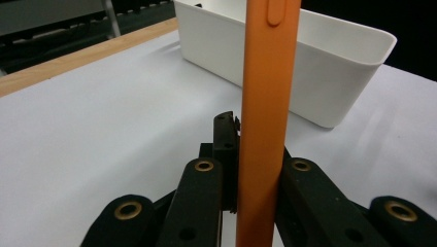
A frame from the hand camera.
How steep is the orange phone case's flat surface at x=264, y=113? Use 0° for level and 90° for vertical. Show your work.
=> Normal (right, down, forward): [-0.04, 0.29, -0.96]
Up: [0.04, -0.71, -0.71]
Result: 62°.
